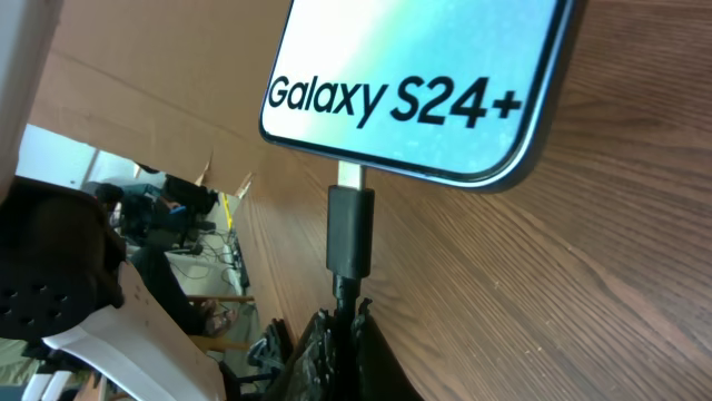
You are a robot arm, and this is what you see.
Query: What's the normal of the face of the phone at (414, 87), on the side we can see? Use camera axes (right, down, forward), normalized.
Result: [-0.62, -0.19, -0.76]
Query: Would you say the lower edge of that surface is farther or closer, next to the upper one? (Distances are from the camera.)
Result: closer
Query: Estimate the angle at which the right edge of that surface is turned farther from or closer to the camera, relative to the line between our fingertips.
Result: 38 degrees closer
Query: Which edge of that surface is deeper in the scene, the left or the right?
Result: left
